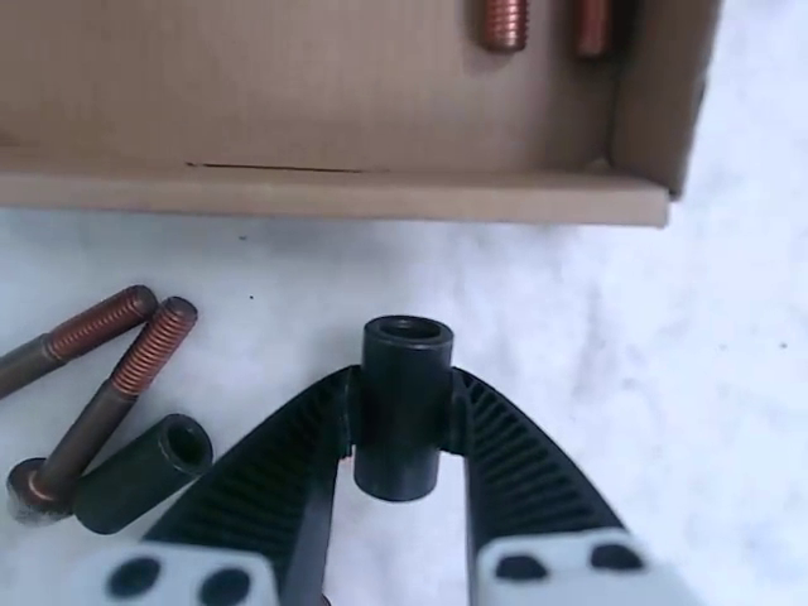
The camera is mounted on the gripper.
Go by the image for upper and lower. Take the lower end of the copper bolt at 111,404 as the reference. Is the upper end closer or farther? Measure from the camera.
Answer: closer
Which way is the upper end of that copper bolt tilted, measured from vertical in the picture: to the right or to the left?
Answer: to the right
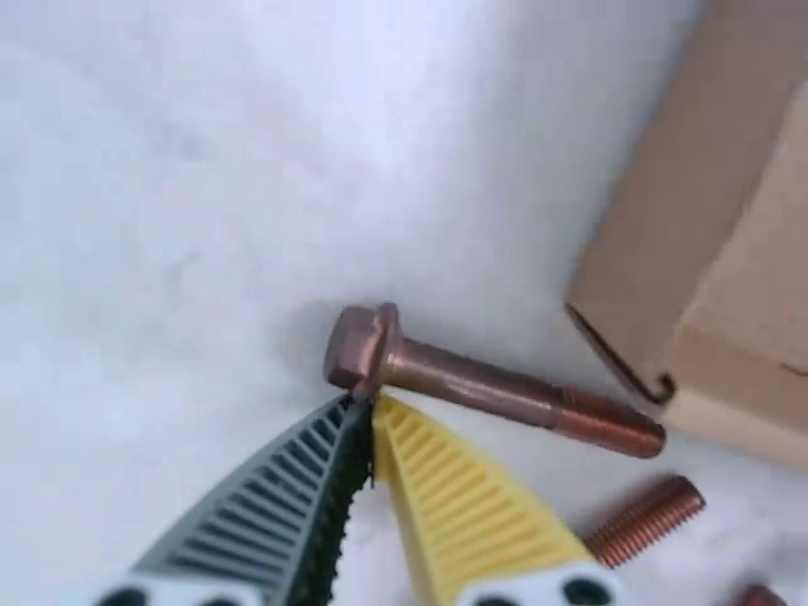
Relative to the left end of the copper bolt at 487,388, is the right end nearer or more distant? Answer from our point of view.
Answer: more distant
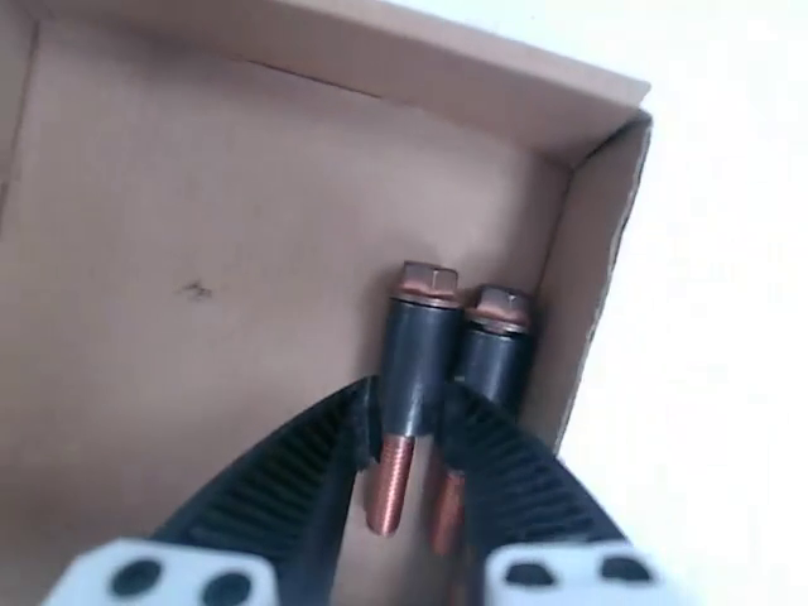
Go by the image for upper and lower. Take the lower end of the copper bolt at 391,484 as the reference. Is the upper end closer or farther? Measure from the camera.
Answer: closer
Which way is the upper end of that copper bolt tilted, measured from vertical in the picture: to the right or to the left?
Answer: to the right
